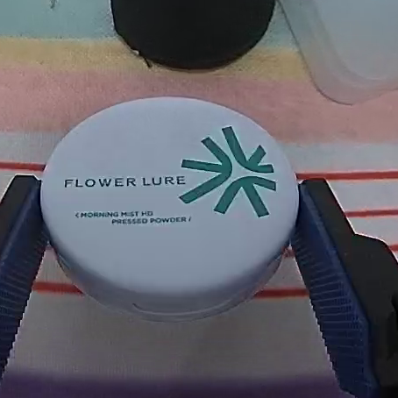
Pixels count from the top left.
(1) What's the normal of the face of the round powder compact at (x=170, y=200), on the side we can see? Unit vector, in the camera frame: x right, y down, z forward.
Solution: (0.06, -0.46, -0.89)
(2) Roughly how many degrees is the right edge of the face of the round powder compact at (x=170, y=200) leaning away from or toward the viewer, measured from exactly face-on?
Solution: 1° away.
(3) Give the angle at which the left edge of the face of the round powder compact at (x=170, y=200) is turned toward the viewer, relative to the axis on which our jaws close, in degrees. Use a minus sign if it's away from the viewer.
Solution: 0
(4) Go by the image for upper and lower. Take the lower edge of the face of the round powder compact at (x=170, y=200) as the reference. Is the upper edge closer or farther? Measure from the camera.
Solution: Farther.
